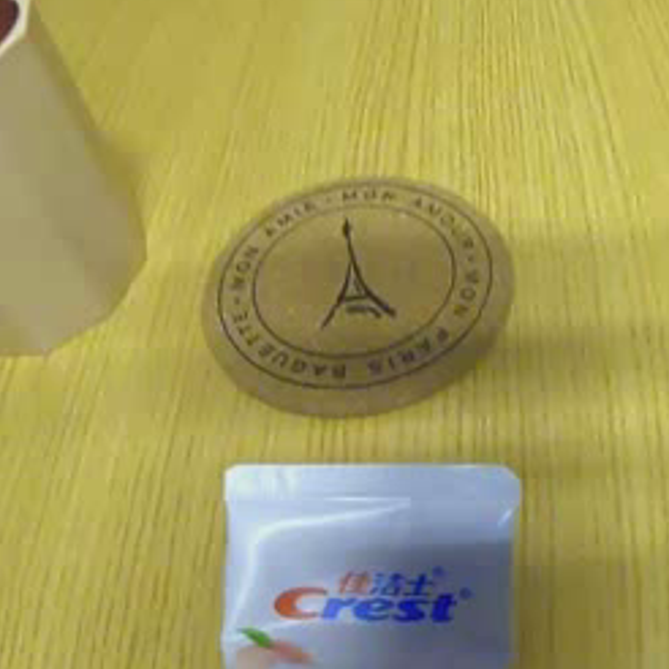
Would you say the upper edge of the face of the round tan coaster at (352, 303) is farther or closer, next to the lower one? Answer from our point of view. Farther
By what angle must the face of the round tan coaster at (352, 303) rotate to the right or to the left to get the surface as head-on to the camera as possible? Turn it to the right by 13 degrees
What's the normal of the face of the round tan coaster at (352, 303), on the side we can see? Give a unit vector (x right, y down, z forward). (-0.20, -0.57, -0.80)
